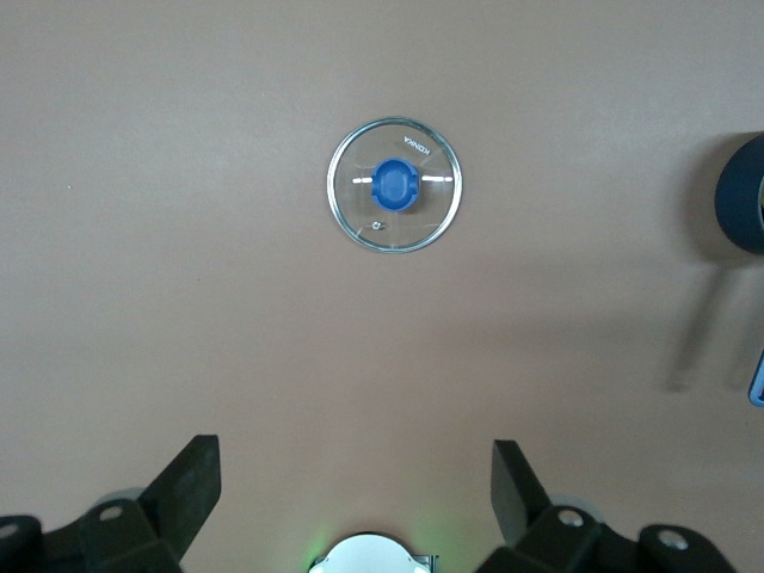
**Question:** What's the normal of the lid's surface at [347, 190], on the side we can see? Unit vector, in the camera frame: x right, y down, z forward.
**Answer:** (-0.03, 0.18, -0.98)

